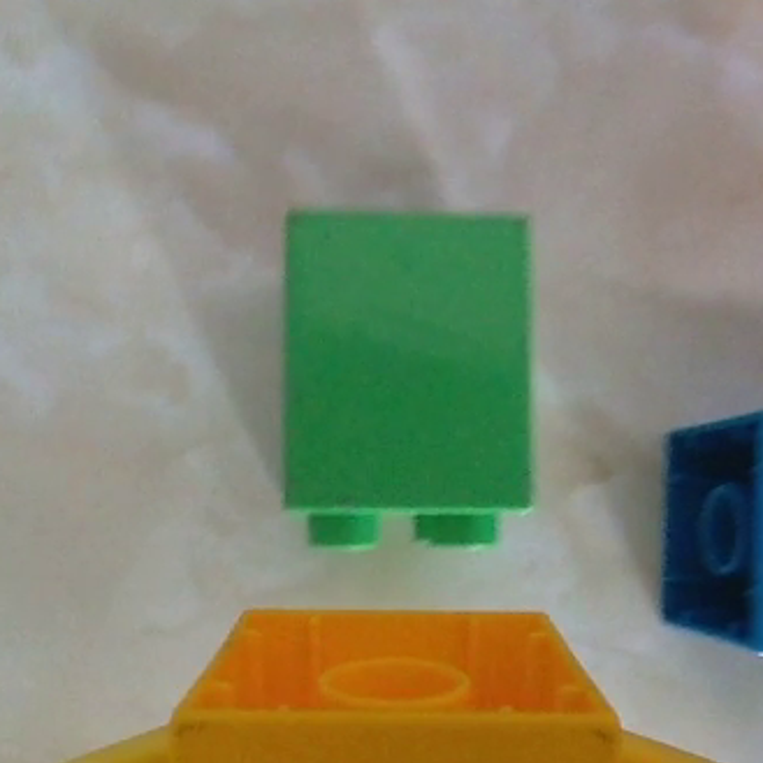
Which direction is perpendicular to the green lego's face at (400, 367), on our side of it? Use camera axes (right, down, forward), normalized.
[0.07, -0.14, -0.99]
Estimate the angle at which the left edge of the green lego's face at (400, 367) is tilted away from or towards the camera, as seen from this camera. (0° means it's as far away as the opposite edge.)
towards by 5°
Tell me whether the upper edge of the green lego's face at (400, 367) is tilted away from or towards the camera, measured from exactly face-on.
away
